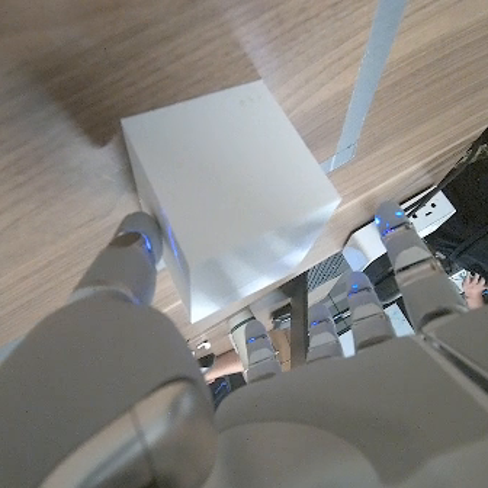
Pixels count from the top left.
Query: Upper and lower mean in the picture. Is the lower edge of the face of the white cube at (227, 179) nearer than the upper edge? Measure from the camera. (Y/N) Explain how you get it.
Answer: Normal (right, down, forward): (0.11, -0.48, -0.87)
Result: Y
